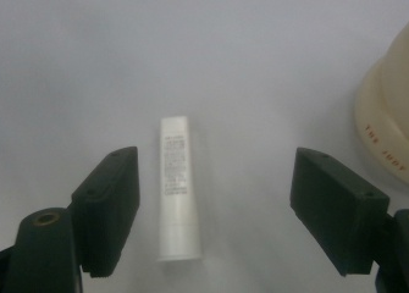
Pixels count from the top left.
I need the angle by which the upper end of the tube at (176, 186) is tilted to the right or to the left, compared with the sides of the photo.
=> 4° to the left
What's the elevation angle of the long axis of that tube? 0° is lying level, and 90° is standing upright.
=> 2°
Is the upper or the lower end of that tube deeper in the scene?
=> the upper end
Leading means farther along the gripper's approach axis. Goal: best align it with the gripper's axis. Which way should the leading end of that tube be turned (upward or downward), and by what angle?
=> turn it 48° downward
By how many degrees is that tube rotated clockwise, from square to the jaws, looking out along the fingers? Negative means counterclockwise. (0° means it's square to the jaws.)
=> -7
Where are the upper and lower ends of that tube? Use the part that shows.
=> (172, 117) and (181, 260)
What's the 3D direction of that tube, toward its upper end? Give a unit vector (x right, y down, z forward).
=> (-0.10, -0.91, 0.41)
